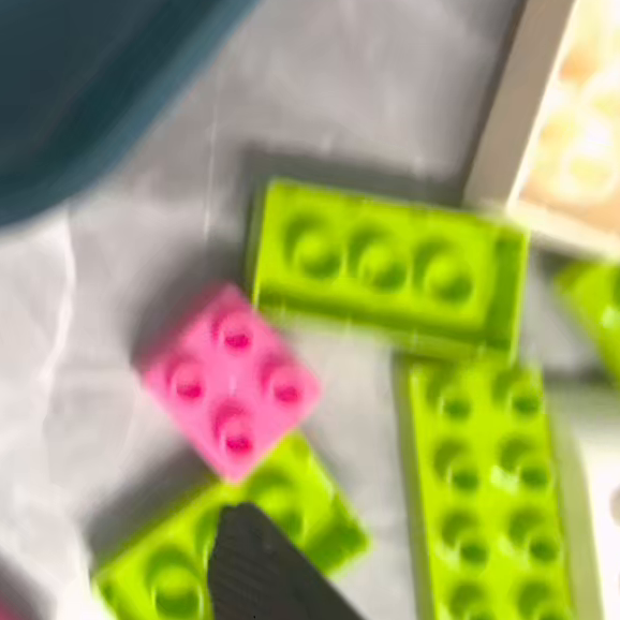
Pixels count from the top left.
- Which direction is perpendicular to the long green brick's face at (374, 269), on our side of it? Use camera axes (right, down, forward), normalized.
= (0.36, 0.14, -0.92)
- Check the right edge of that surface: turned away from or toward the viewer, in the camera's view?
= Away.
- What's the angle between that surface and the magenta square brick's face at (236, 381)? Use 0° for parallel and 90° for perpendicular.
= 2°.
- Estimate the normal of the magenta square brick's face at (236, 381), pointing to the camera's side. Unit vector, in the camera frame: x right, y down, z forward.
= (0.33, 0.12, -0.94)
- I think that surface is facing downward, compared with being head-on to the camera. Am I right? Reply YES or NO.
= YES
